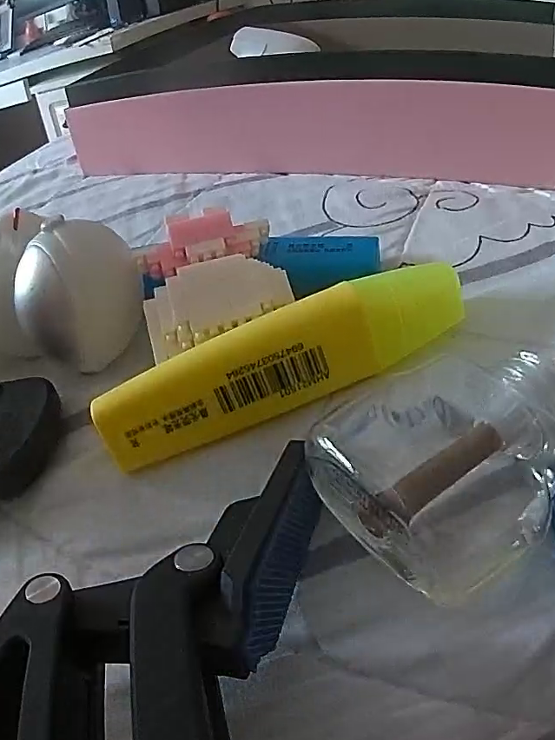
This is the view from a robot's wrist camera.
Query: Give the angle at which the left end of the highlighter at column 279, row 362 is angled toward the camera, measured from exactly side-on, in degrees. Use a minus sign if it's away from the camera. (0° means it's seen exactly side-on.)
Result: 6
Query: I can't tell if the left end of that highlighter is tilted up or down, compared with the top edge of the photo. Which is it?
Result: Down
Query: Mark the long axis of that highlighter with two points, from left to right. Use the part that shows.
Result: column 100, row 440 and column 460, row 285
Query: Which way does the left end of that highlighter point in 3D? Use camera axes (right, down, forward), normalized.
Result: [-0.92, 0.40, -0.08]
